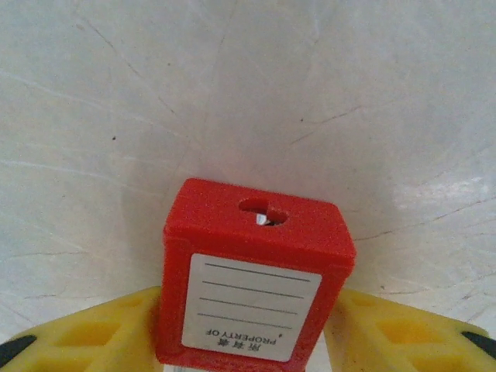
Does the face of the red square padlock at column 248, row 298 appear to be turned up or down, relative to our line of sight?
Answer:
Down
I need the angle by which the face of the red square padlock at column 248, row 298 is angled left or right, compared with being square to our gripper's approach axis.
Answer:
Left by 2°
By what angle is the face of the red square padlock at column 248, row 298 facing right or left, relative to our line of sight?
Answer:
Left by 2°
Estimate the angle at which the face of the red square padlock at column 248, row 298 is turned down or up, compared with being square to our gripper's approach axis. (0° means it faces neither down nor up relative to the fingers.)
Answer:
0°
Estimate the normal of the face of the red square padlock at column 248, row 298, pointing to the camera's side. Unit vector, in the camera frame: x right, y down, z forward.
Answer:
(-0.02, 0.44, -0.90)
